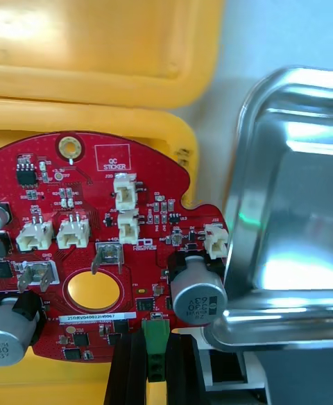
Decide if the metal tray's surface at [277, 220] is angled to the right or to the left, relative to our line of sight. right
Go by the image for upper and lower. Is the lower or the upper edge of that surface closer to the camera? upper
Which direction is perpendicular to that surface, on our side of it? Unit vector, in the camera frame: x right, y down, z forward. [0.15, 0.32, -0.94]
